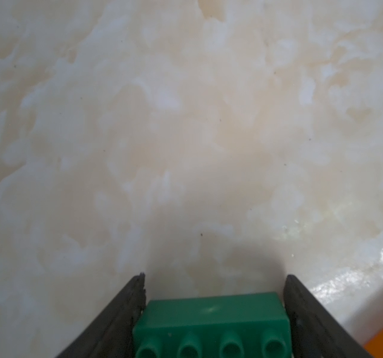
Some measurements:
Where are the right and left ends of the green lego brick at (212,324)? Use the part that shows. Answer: (289,321) and (133,327)
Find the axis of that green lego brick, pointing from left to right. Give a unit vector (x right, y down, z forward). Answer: [0.99, -0.05, -0.14]
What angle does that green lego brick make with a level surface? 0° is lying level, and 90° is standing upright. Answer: 1 degree
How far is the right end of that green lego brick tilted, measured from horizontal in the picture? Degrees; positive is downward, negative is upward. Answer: -2
